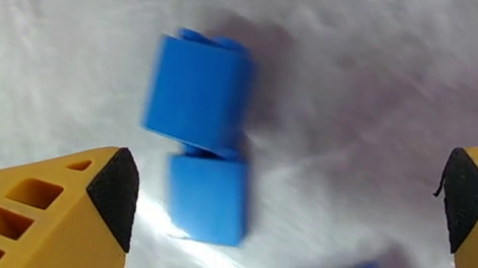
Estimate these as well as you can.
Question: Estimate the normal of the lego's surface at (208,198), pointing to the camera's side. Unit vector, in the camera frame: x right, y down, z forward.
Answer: (-0.26, 0.06, -0.97)

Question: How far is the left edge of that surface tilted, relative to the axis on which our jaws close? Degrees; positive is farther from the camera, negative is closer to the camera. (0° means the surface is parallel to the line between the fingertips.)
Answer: 8

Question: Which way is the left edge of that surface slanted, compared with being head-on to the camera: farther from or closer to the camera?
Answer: Farther from the camera.

